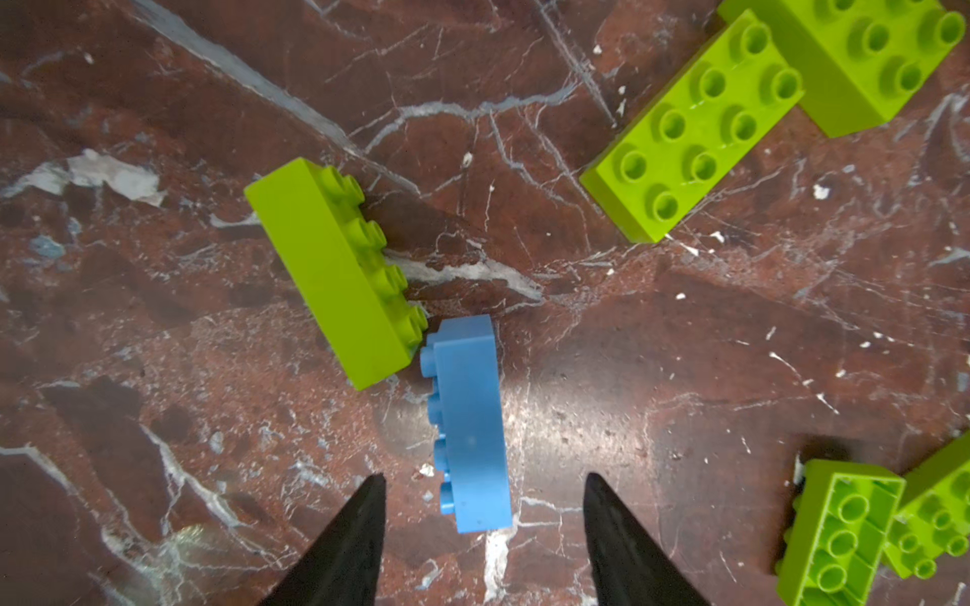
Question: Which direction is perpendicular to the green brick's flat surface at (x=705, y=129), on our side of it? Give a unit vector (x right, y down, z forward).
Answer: x=0.04, y=0.18, z=-0.98

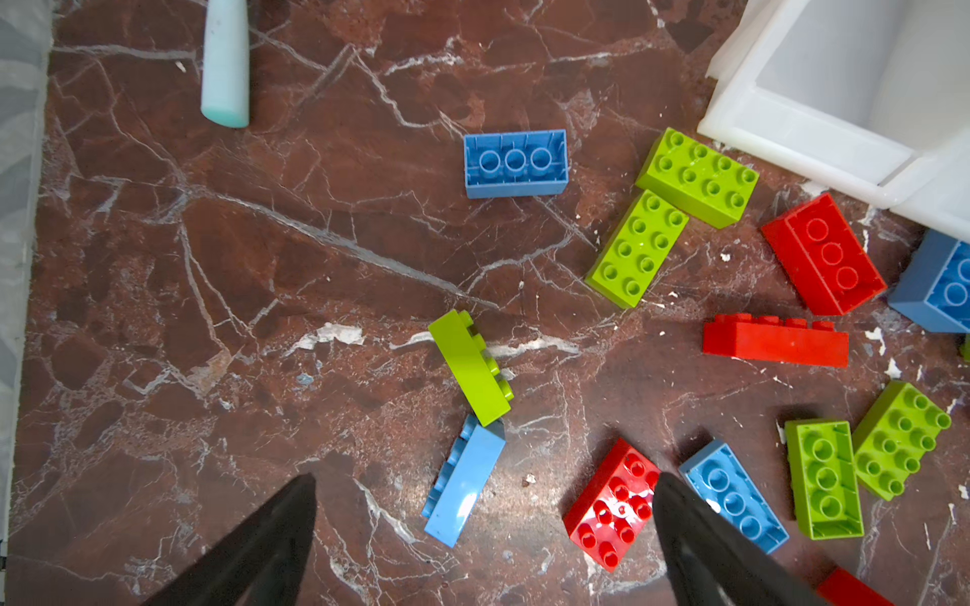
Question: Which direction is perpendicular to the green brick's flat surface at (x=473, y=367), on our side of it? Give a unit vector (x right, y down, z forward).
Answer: x=-0.01, y=-0.05, z=-1.00

